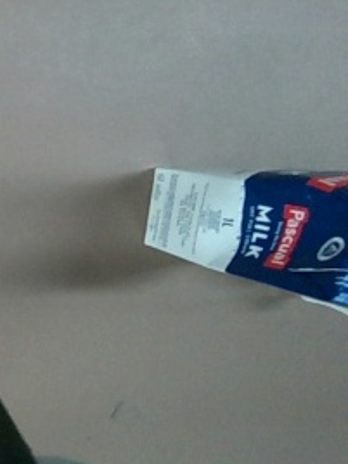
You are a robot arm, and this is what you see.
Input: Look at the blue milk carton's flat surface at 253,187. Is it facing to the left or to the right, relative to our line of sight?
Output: To the left.
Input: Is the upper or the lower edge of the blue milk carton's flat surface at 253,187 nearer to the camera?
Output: The lower edge.
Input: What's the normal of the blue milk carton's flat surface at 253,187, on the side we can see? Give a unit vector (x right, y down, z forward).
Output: x=-0.77, y=-0.09, z=-0.64
